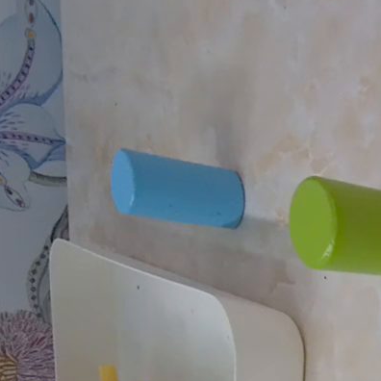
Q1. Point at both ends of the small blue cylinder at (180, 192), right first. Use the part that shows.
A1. (244, 204) and (110, 180)

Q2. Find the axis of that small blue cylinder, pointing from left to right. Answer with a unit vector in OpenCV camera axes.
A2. (0.91, 0.08, 0.42)

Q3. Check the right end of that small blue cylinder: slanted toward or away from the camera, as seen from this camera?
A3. Away from the camera

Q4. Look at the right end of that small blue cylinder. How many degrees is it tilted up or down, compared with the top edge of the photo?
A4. Down by 10°

